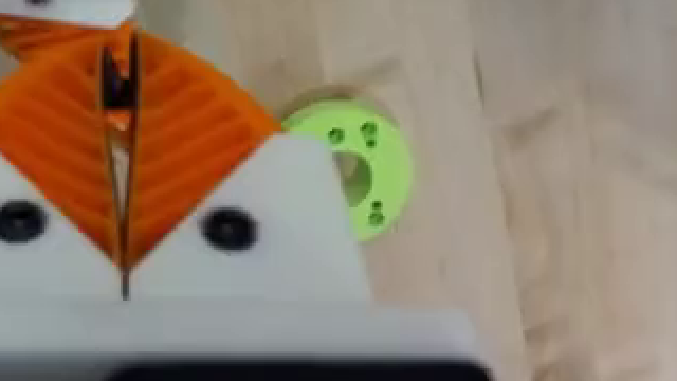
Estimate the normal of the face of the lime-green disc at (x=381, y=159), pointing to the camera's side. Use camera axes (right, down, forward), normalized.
(0.37, 0.40, -0.84)
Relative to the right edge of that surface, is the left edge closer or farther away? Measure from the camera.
Closer
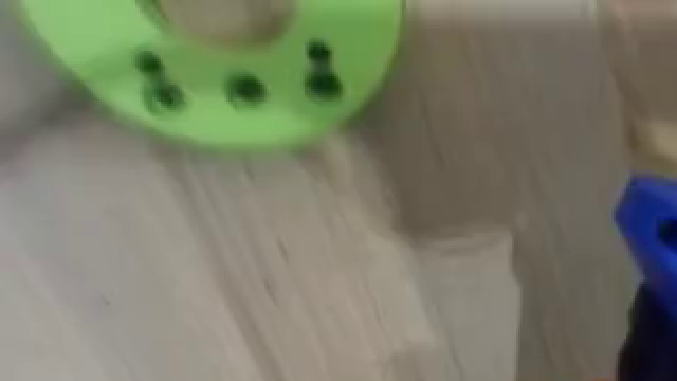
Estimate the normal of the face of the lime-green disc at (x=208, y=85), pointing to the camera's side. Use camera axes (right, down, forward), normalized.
(-0.05, 0.21, -0.98)
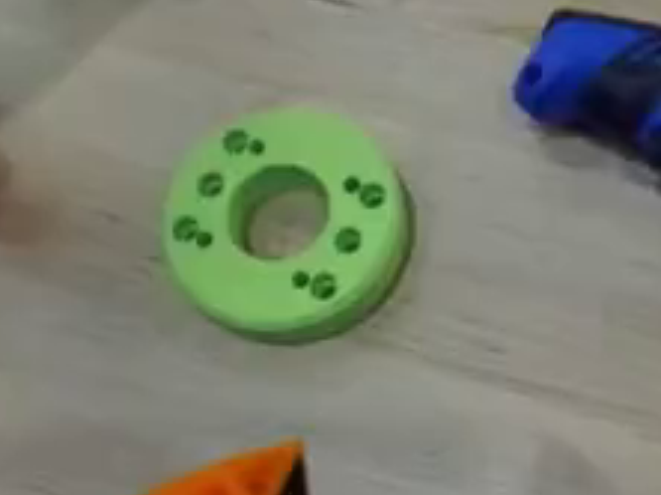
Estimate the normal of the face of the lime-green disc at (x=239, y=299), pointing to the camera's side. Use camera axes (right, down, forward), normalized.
(-0.24, -0.39, -0.89)
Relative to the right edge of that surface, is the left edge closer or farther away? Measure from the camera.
Farther away
